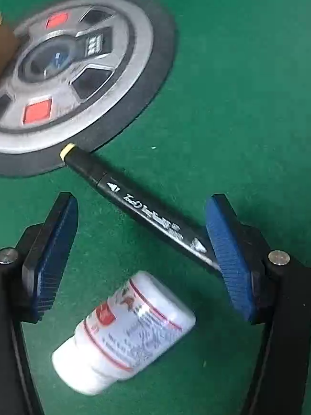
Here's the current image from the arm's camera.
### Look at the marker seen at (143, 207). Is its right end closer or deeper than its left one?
closer

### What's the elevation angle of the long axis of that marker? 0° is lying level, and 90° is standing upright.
2 degrees

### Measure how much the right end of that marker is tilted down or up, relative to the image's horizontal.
36 degrees down

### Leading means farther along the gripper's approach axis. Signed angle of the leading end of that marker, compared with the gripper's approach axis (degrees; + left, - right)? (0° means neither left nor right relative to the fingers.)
49

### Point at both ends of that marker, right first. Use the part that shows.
(225, 264) and (64, 146)

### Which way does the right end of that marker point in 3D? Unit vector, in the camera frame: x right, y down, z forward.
x=0.75, y=0.54, z=-0.37

